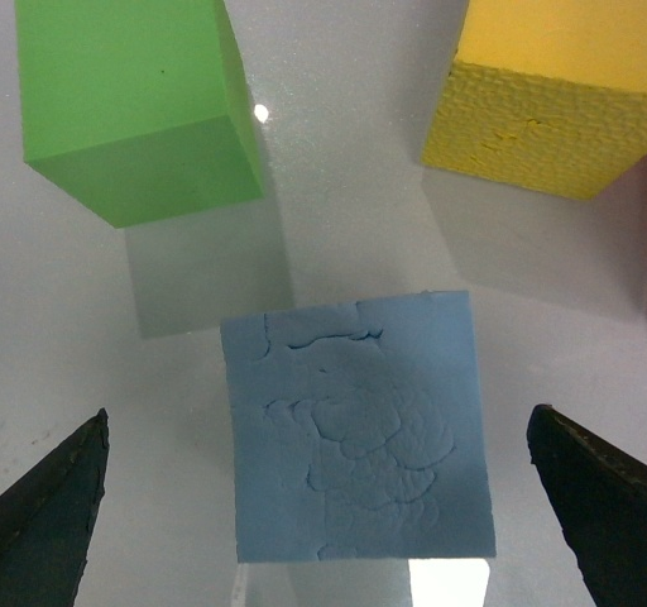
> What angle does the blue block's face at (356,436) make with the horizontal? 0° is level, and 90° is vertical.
1 degree
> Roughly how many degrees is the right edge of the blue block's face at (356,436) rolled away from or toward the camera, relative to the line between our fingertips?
toward the camera by 10 degrees
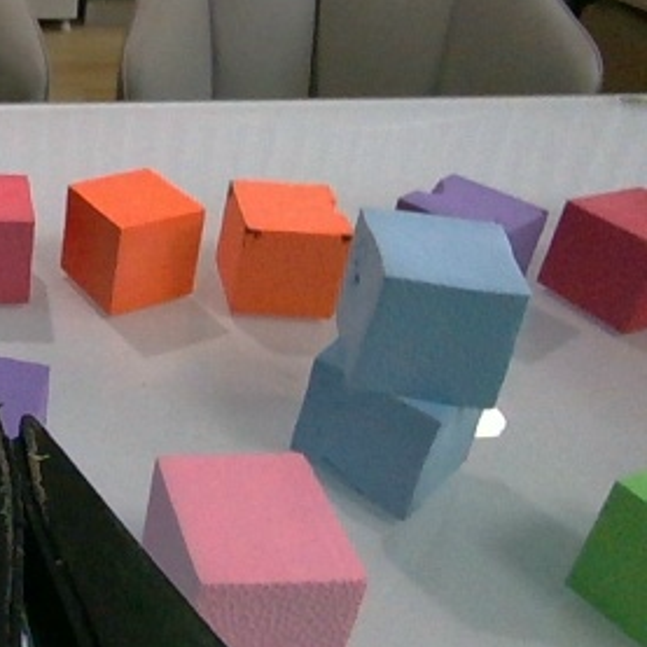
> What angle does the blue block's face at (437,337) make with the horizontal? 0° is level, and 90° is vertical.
90 degrees
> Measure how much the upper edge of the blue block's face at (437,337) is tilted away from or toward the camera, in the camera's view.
toward the camera by 35 degrees
